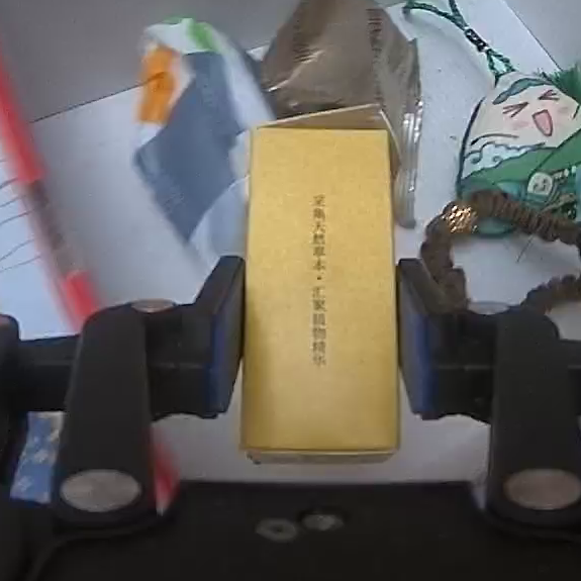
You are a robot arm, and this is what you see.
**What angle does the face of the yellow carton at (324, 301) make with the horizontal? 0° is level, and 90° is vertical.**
11°

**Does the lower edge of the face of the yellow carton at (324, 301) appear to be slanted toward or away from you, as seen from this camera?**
Toward me

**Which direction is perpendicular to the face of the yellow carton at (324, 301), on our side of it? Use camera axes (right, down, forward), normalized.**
x=-0.02, y=-0.29, z=-0.96

